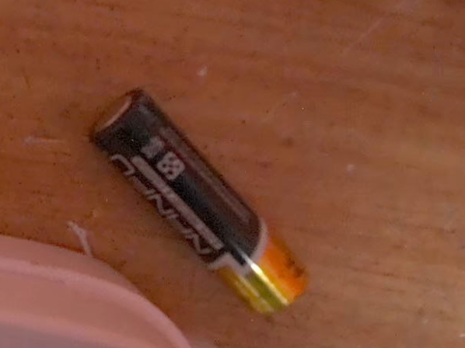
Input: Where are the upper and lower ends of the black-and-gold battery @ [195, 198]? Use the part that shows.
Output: [112, 107] and [291, 303]
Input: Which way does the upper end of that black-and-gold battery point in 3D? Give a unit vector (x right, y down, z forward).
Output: [-0.59, -0.69, -0.41]
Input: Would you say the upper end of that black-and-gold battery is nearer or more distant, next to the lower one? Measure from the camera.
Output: nearer
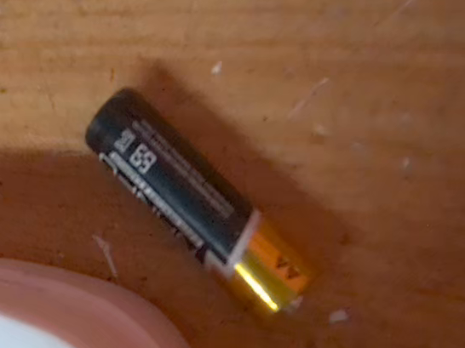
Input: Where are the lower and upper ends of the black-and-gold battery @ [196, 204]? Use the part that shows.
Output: [294, 306] and [103, 105]
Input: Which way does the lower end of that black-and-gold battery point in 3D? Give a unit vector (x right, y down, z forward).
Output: [0.71, 0.69, -0.14]
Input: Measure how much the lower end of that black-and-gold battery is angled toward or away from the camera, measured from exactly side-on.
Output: 9 degrees toward
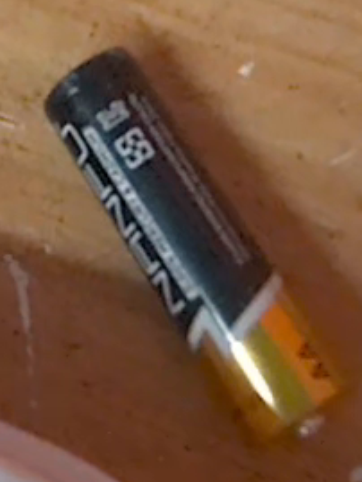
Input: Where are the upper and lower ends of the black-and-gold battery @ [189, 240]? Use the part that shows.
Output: [79, 65] and [307, 429]
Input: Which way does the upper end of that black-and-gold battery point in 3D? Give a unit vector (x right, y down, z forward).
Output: [-0.54, -0.82, 0.17]
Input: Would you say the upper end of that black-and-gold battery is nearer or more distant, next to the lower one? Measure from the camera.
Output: more distant
